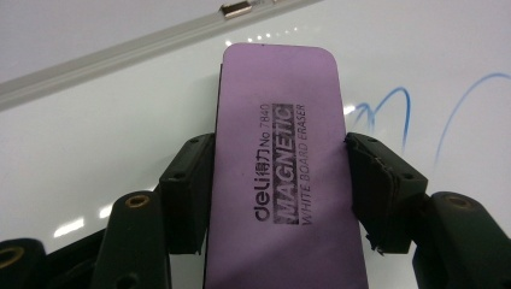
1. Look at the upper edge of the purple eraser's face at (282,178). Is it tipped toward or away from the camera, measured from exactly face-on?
Away from the camera.
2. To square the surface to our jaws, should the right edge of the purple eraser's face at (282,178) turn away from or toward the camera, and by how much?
Turn it 3° toward the camera.
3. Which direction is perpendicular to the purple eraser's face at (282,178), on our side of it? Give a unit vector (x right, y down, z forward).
x=0.06, y=-0.39, z=-0.92
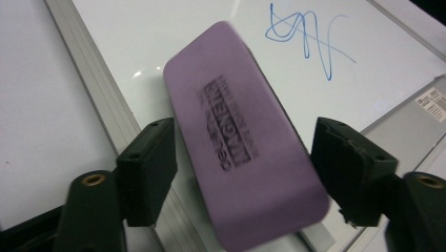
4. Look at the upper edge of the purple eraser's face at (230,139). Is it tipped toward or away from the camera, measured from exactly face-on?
Away from the camera.
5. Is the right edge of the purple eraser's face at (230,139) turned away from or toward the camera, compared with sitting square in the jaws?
Toward the camera.
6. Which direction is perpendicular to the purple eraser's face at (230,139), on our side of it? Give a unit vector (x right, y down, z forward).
x=-0.46, y=-0.26, z=-0.85
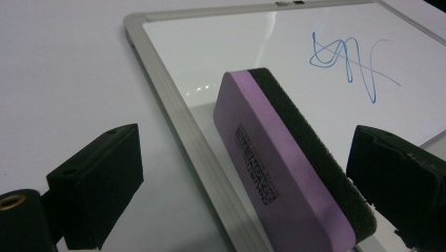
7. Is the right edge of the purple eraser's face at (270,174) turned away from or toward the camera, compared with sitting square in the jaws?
Toward the camera.
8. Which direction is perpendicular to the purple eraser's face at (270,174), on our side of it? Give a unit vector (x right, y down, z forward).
x=-0.89, y=0.15, z=-0.44
